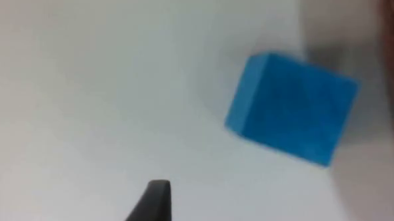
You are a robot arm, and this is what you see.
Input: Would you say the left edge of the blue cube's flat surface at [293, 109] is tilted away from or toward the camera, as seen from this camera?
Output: Toward
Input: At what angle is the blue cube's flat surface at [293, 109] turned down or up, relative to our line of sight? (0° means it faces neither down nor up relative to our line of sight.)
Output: 3 degrees down
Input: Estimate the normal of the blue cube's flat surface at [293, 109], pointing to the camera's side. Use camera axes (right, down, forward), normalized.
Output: x=0.07, y=0.06, z=-1.00
